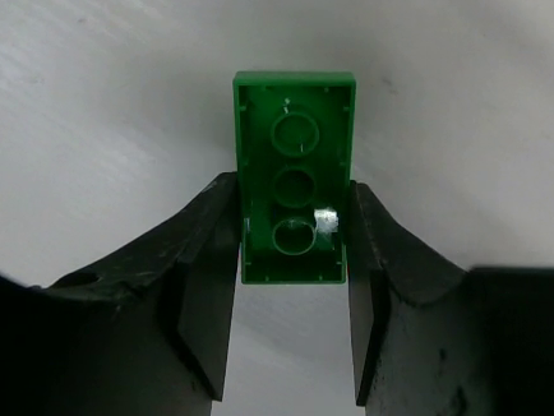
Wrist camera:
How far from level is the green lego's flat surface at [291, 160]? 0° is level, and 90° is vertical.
4°
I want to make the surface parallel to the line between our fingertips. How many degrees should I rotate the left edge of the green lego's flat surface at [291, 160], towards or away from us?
turn it away from us by 4°
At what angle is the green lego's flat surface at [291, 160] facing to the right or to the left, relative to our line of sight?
right by 1°
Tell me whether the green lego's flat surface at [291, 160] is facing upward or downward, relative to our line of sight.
down
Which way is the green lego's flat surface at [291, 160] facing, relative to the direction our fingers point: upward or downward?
up
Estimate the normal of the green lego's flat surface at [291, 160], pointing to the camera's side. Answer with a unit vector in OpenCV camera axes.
x=0.00, y=0.44, z=-0.90
